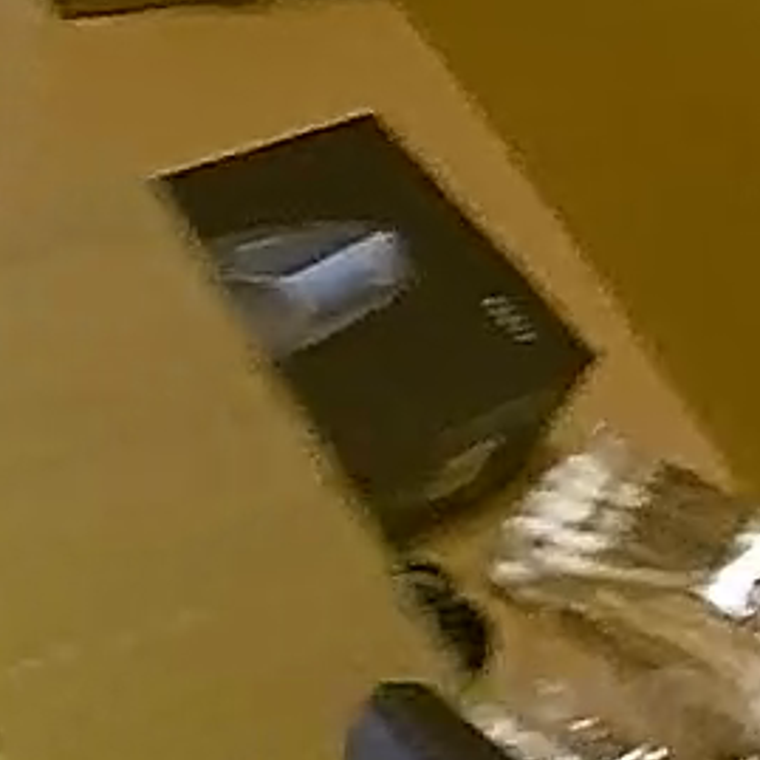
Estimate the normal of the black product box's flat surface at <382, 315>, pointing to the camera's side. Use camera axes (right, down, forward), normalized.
(0.42, -0.61, -0.67)
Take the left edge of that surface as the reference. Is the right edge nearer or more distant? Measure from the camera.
more distant
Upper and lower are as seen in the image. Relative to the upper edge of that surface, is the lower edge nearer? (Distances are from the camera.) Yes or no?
yes
